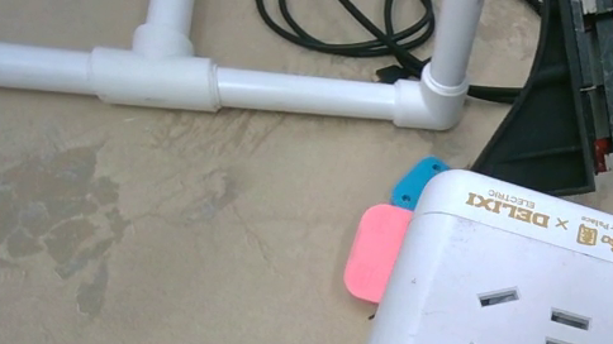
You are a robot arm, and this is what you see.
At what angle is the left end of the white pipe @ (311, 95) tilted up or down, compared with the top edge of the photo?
Up by 5°.

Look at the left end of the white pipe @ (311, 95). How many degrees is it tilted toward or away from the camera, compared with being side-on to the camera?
Away by 1°.

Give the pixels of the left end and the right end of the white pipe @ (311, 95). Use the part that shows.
(217, 86) and (395, 103)

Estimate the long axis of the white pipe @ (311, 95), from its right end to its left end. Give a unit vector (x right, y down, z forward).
[-1.00, -0.01, 0.03]

